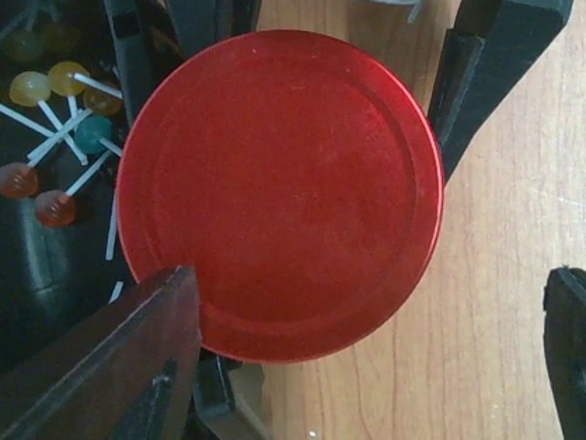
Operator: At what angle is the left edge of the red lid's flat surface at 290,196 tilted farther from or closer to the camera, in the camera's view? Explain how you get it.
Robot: Normal (right, down, forward): (-0.12, 0.02, -0.99)
Result: 7° farther from the camera
